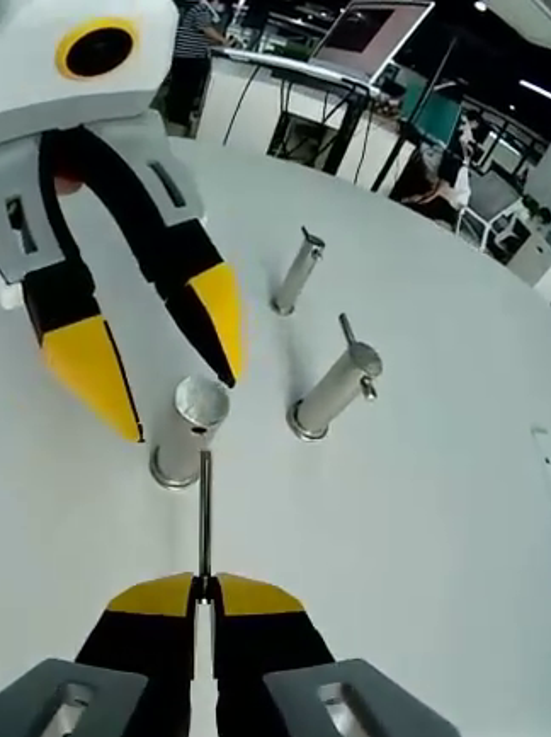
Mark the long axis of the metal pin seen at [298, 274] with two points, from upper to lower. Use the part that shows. [318, 235] and [277, 312]
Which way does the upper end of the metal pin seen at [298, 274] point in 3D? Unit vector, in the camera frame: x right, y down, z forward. [0.38, -0.57, -0.73]
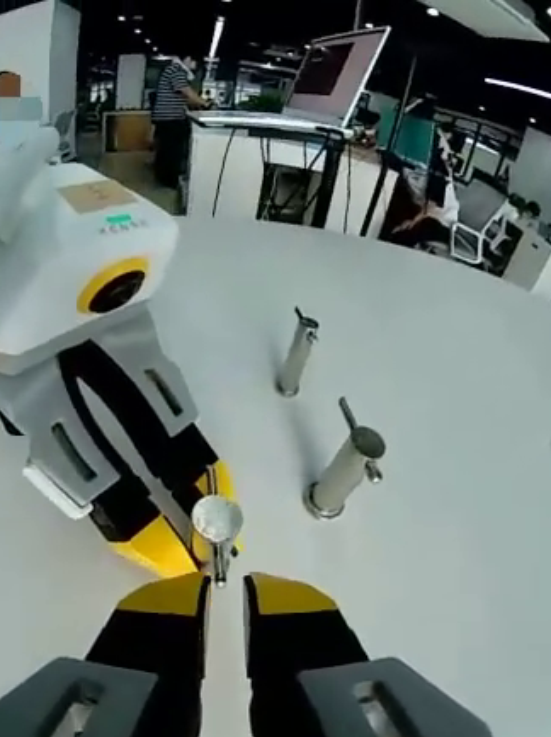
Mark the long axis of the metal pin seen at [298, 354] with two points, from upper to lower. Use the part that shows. [313, 313] and [282, 395]
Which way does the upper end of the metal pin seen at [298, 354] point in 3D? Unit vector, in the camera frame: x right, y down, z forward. [0.24, -0.72, -0.65]
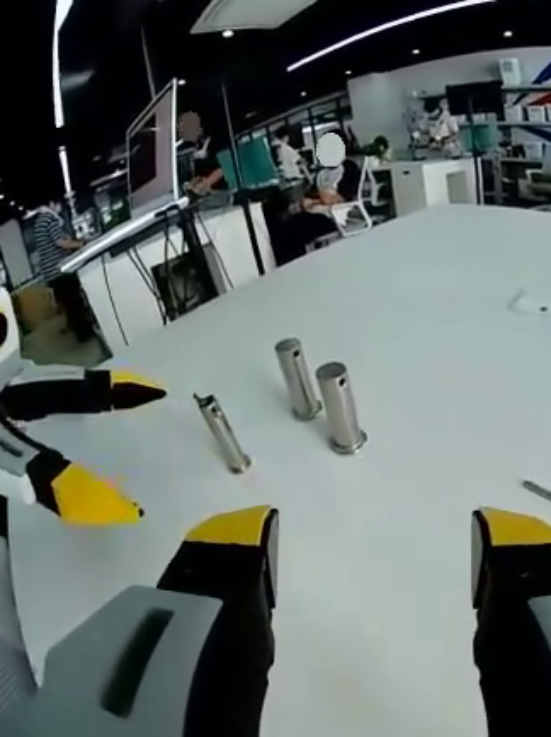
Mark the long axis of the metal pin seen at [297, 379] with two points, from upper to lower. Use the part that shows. [285, 339] and [310, 419]
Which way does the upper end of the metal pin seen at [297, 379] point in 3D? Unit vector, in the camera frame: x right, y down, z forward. [-0.28, -0.83, -0.48]
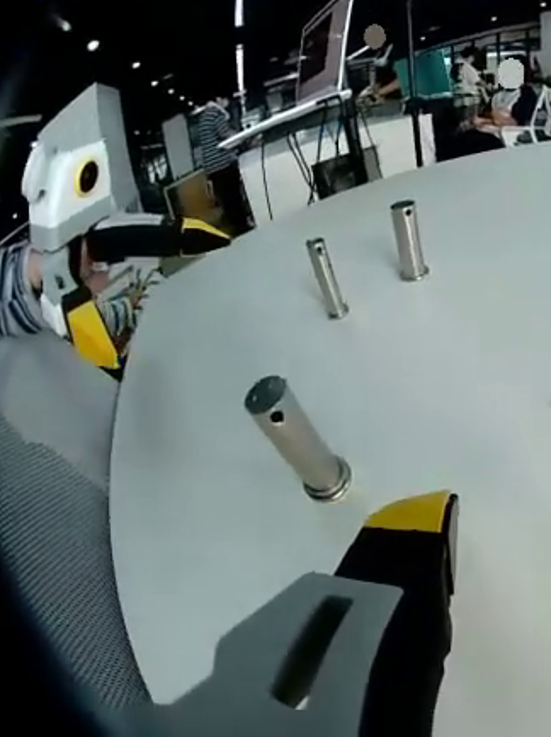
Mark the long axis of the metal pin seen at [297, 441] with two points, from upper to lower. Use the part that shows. [257, 382] and [342, 496]
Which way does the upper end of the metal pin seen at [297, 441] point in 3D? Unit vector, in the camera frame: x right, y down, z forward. [-0.43, -0.71, -0.56]
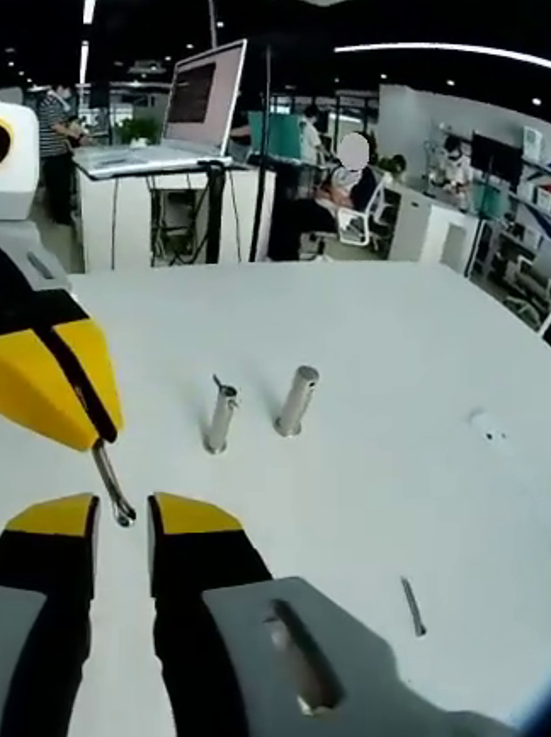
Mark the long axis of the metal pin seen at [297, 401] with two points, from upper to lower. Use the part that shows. [309, 367] and [283, 436]
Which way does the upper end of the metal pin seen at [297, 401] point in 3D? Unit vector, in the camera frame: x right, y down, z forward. [0.24, -0.80, -0.55]
